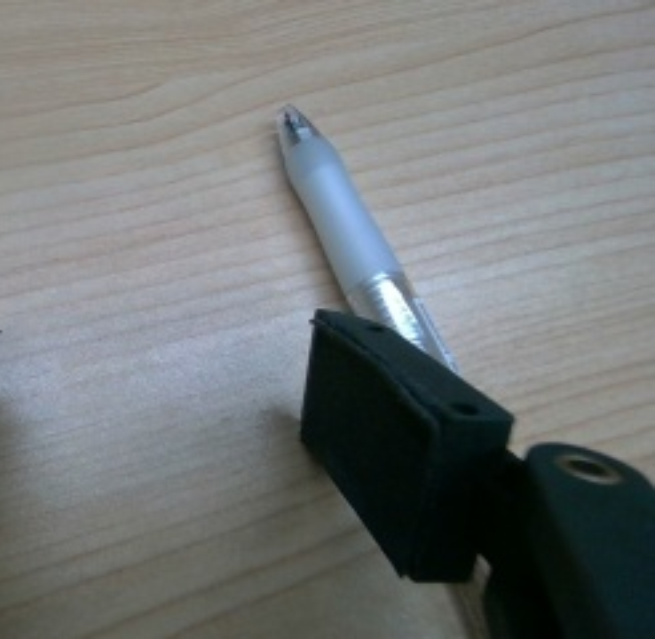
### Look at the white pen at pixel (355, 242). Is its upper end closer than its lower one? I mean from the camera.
no

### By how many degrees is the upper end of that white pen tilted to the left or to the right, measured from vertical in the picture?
to the left by 31°

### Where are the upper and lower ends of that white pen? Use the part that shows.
(277, 111) and (436, 379)

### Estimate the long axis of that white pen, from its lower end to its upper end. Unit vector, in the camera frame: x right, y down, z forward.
(-0.40, -0.83, 0.39)

